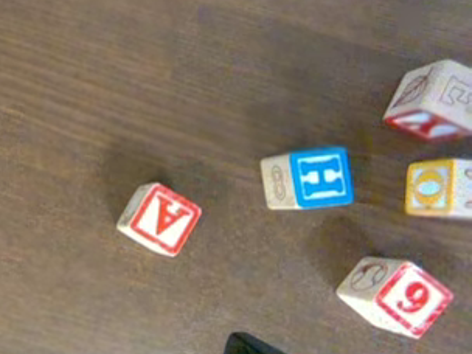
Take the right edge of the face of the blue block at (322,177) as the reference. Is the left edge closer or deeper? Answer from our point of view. Closer.
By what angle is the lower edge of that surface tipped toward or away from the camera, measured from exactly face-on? Toward by 3°.
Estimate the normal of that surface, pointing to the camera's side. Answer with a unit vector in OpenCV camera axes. [0.38, -0.05, -0.92]
